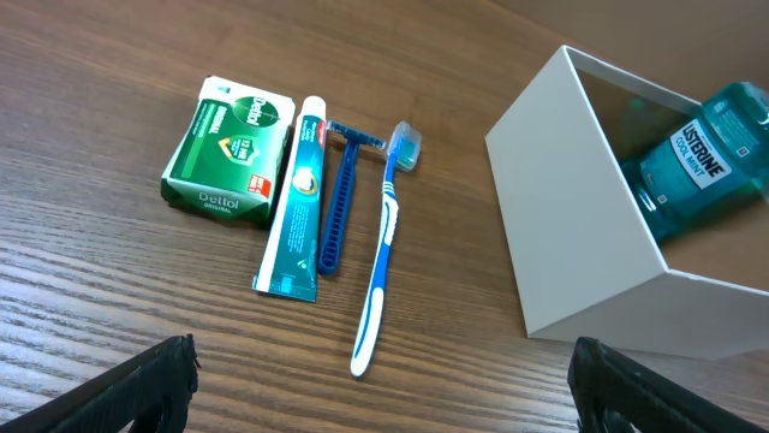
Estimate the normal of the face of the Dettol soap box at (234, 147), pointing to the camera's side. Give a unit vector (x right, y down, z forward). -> (0.38, -0.49, -0.78)
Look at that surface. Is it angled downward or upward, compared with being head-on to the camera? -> up
